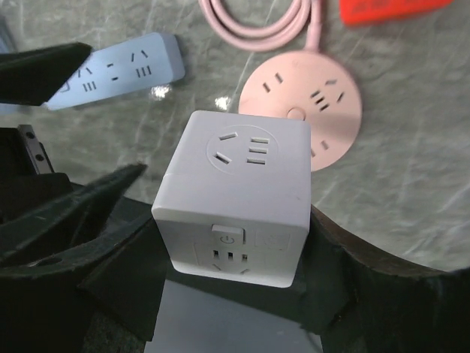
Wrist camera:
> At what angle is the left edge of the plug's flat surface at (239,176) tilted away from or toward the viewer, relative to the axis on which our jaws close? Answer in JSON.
{"direction": "none", "degrees": 0}
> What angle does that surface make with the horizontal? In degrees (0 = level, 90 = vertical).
65 degrees
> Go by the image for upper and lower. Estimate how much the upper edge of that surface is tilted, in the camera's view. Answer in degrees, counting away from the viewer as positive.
39
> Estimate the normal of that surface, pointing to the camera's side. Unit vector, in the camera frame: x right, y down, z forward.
[-0.04, -0.63, -0.78]
